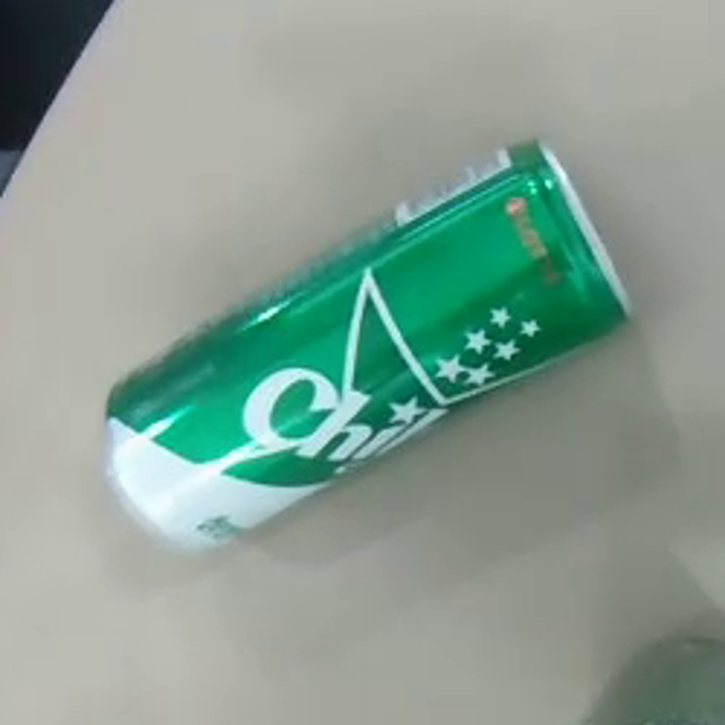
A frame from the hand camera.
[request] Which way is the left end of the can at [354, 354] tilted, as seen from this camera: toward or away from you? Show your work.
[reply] Ends: left [125, 501]; right [591, 219]
Axis, right to left (right, down, forward): [-0.84, 0.50, 0.22]
Result: away from me
